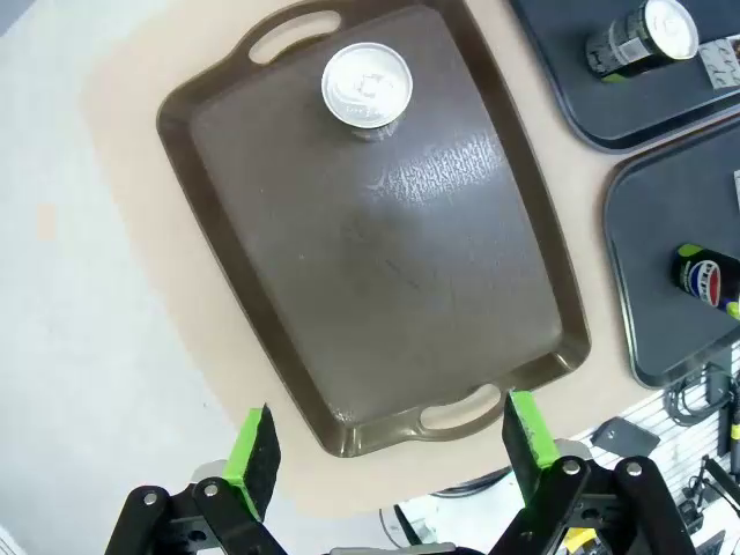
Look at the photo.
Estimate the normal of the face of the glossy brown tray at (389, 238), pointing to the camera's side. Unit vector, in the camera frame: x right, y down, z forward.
x=-0.03, y=0.27, z=-0.96

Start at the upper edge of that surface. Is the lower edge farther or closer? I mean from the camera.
Farther

